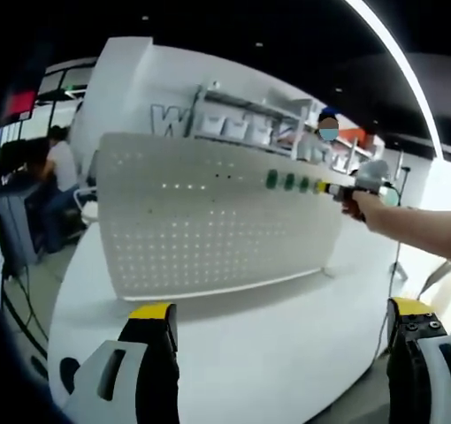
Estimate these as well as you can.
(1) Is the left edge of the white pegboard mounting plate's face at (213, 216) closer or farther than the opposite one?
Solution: Closer
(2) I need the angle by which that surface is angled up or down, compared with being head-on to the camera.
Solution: 23 degrees down
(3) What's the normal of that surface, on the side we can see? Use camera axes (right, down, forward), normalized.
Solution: [0.32, 0.36, -0.88]
